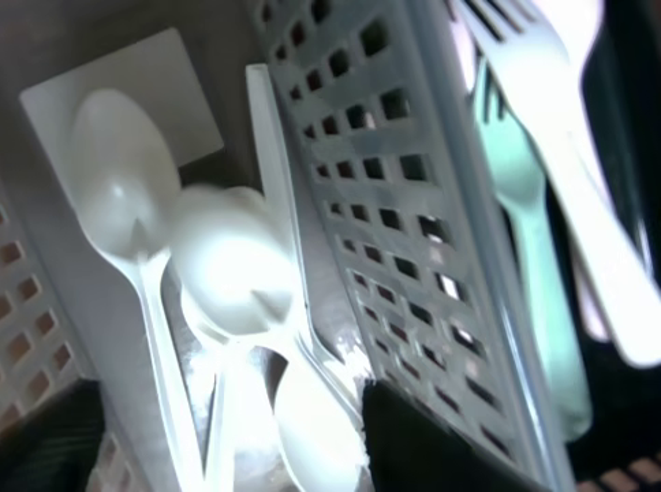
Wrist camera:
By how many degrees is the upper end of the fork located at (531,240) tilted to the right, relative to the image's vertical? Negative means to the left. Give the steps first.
Ends: upper (482,59); lower (584,441)
Result: -15
